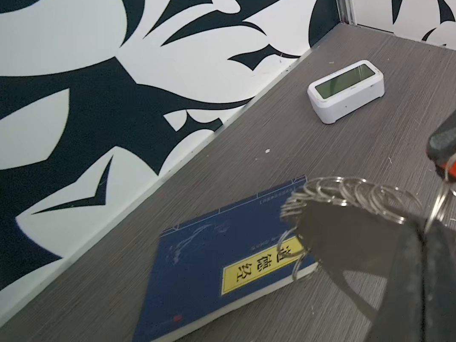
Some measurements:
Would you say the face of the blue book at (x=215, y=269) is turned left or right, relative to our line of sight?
Left.
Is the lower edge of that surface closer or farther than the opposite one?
Closer.
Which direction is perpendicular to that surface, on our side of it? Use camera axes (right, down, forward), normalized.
[-0.37, -0.65, -0.66]
